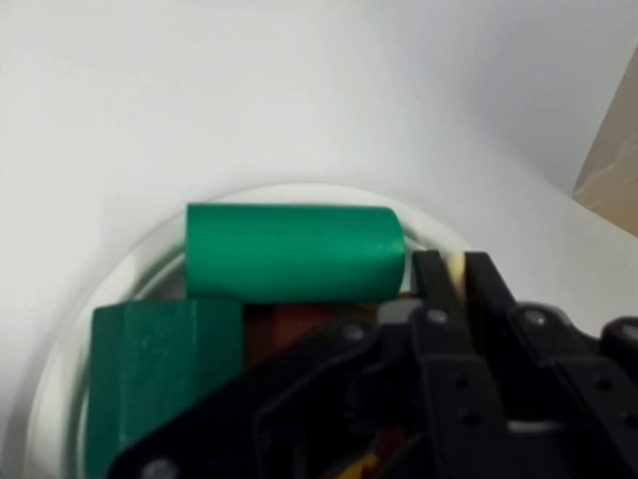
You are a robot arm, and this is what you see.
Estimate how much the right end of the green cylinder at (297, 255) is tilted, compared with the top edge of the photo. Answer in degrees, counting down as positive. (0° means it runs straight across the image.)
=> -1
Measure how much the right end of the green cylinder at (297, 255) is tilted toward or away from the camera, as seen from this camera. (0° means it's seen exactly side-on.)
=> Away from the camera by 6 deg.
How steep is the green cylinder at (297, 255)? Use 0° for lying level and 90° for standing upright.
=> 0 deg.
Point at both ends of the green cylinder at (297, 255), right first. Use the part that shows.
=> (405, 252) and (185, 257)
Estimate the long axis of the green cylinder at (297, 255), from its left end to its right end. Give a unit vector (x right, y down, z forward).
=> [0.99, -0.02, 0.14]
